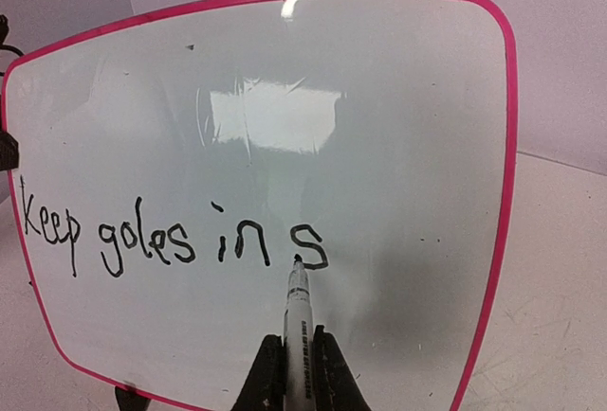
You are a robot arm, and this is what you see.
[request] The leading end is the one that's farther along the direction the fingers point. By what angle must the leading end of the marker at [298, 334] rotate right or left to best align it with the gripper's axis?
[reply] Turn it left by 1 deg
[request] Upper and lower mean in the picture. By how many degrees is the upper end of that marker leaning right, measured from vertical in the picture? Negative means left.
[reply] 0
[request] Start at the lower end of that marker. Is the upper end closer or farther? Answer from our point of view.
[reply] Farther
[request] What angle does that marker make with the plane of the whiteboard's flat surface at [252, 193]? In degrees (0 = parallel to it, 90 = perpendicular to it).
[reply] 80 deg
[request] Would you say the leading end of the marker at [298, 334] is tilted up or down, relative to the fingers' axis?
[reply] Down
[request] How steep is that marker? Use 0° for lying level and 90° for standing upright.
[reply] 31 deg
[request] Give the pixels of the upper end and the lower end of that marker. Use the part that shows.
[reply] [299, 258] and [298, 410]
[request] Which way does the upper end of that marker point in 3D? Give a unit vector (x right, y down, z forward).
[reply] [-0.01, -0.21, 0.98]
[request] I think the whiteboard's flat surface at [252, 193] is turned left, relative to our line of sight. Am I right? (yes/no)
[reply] Yes
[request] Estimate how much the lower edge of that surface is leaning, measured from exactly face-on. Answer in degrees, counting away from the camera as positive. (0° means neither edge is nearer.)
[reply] 14
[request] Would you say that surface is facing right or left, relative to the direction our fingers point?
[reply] Left
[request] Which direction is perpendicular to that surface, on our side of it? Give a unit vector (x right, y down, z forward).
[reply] [-0.15, 0.27, -0.95]
